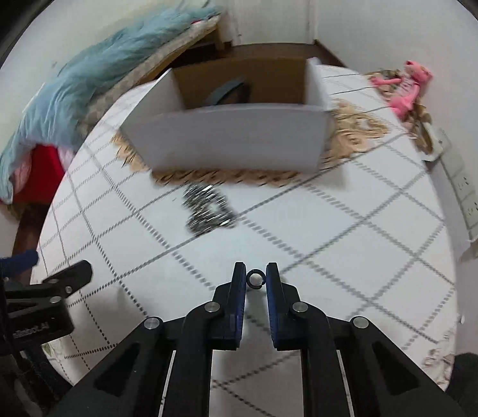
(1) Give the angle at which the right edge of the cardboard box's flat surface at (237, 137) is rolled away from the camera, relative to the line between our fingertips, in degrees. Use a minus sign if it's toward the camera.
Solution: -5
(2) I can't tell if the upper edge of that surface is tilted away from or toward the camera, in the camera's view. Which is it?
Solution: toward
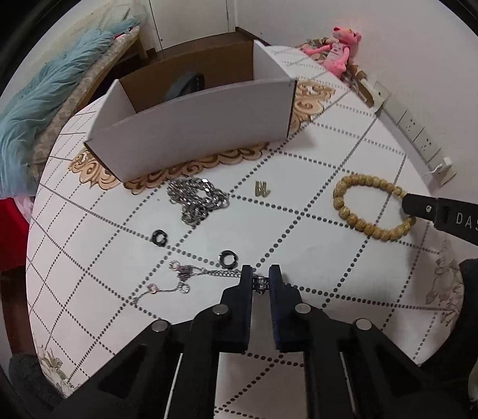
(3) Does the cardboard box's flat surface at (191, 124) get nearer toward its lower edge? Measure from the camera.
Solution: nope
